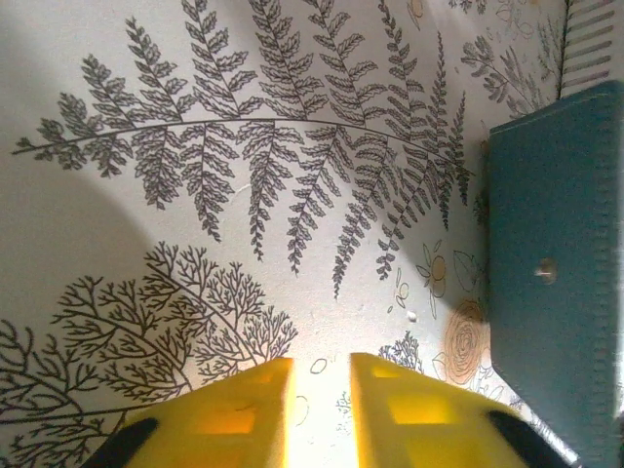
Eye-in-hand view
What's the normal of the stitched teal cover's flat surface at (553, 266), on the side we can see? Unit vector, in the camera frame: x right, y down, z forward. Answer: [-1.00, 0.04, 0.06]
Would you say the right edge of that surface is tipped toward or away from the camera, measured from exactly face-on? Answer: toward
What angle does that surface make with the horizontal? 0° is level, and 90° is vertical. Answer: 45°
